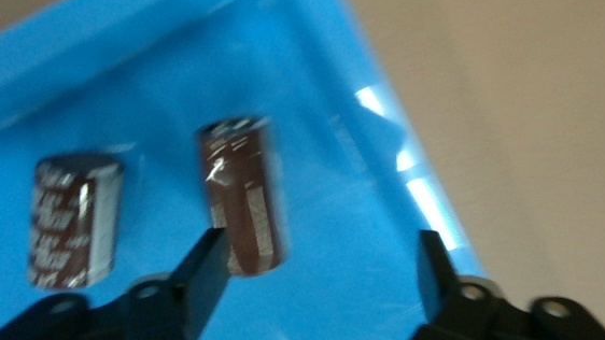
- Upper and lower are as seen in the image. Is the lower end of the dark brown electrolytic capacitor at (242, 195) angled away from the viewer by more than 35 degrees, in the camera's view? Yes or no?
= no
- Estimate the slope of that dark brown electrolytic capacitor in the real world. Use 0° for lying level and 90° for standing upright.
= 5 degrees
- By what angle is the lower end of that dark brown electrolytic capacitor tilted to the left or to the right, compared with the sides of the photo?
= 14 degrees to the right
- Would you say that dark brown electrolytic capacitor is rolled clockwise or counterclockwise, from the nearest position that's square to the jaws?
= counterclockwise
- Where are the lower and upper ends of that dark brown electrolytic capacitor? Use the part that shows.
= (262, 272) and (223, 120)
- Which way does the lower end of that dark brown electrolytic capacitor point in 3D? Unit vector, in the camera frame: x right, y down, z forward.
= x=0.22, y=0.94, z=0.27
